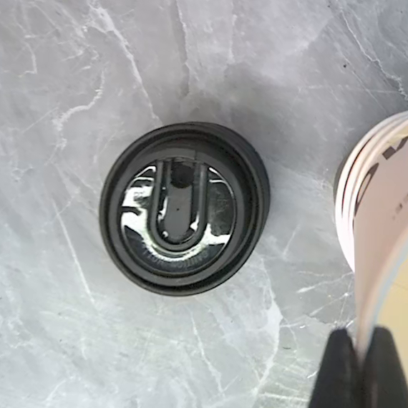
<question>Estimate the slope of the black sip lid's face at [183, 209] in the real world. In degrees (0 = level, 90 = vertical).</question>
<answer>8°.</answer>
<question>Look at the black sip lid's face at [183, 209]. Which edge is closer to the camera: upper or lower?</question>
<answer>Upper.</answer>
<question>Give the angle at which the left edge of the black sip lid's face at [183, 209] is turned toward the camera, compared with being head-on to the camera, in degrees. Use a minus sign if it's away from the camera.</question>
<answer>-12</answer>
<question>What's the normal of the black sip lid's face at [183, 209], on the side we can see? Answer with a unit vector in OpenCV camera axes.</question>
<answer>x=-0.16, y=0.19, z=-0.97</answer>
